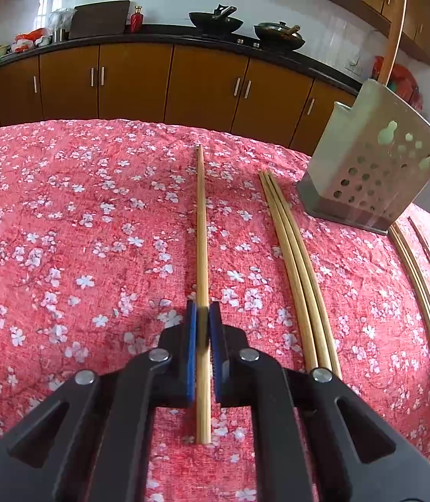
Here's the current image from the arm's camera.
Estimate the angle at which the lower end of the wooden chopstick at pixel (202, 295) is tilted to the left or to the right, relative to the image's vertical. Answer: to the right by 1 degree
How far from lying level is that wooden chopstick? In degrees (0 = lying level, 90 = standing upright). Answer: 0 degrees
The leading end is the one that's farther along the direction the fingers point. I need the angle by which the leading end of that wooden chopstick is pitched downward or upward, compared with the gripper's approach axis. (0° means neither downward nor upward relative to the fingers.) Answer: upward by 36 degrees
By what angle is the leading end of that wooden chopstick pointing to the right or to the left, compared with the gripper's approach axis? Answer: 0 degrees
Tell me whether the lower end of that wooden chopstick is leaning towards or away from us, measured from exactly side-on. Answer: towards us
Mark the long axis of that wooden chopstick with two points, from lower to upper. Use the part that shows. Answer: (203, 443) and (200, 144)
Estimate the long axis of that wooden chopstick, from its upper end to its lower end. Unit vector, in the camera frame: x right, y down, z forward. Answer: (0.04, 0.78, -0.62)
